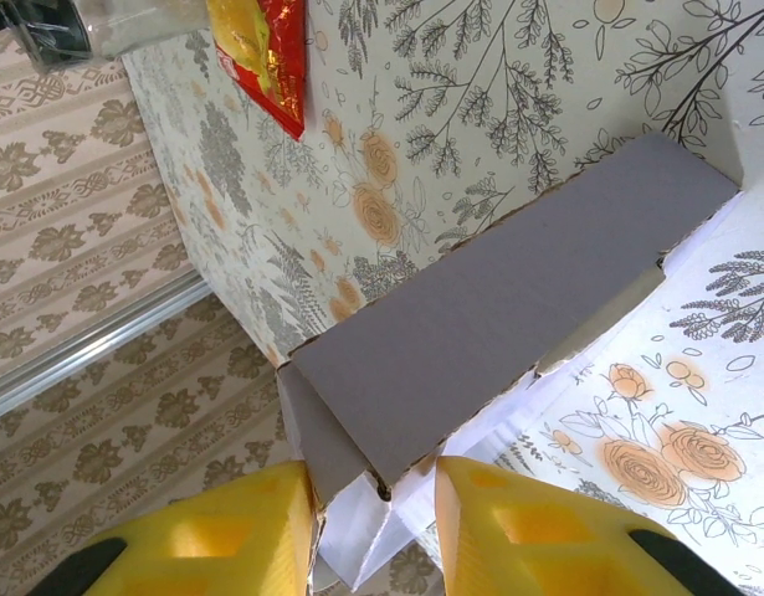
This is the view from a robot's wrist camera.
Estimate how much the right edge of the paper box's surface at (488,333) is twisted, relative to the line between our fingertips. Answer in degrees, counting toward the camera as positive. -4
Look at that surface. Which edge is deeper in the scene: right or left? Right.
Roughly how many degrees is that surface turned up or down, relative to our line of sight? Up by 30 deg.
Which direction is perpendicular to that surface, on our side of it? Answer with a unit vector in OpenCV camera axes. x=0.09, y=-0.54, z=-0.84
